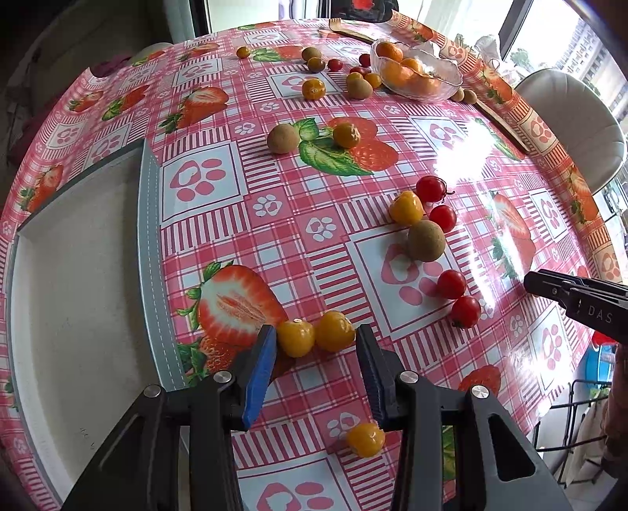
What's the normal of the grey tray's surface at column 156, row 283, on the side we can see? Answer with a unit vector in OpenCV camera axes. (0.93, -0.28, 0.25)
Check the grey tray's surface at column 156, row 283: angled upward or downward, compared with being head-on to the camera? Upward
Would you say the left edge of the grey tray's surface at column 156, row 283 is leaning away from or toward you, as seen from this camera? Toward me
